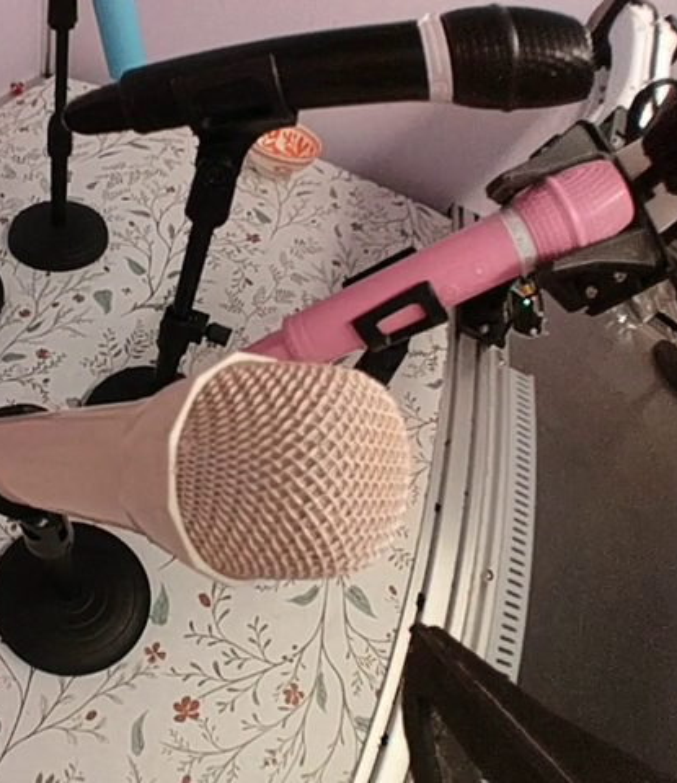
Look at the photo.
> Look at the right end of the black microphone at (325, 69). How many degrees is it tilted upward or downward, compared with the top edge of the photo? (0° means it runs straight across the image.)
7 deg up
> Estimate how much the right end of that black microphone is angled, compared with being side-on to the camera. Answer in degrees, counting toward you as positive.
8
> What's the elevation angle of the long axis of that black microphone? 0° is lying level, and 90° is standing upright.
28 deg
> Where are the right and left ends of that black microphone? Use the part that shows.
(593, 59) and (65, 121)
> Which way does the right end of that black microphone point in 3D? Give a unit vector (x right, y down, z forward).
(0.99, 0.01, -0.14)
